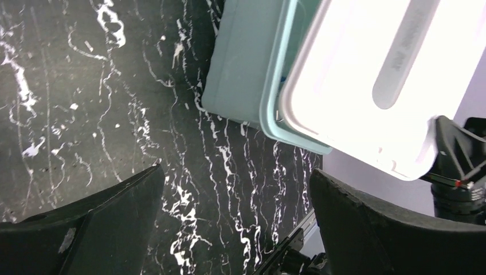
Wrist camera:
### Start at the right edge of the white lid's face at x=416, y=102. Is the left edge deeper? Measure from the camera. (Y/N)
N

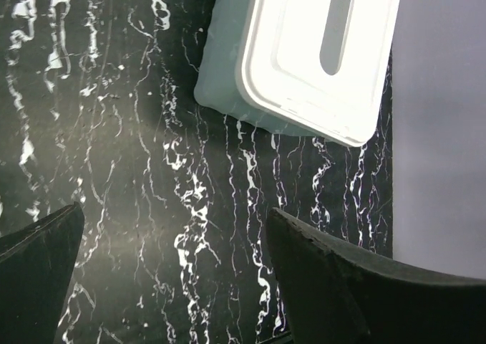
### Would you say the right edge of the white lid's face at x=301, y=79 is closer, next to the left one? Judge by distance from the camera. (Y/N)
N

